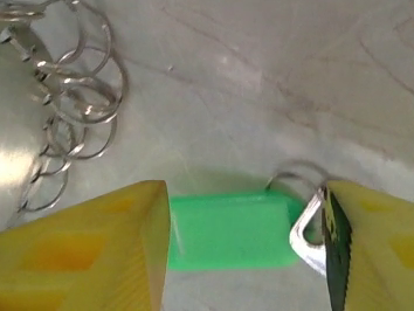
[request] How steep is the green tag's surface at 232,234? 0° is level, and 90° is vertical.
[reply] 18 degrees
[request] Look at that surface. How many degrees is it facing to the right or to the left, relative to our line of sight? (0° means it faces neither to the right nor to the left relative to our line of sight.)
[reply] 8 degrees left
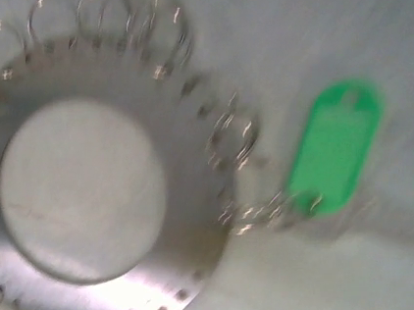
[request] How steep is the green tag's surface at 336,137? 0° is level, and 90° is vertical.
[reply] 3 degrees
